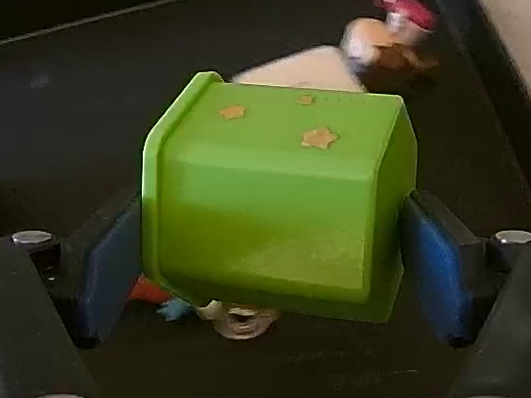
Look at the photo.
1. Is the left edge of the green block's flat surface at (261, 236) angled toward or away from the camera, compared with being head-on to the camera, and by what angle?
18 degrees away
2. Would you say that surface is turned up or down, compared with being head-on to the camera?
down
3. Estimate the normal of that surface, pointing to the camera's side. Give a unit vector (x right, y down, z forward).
x=-0.28, y=0.26, z=-0.92
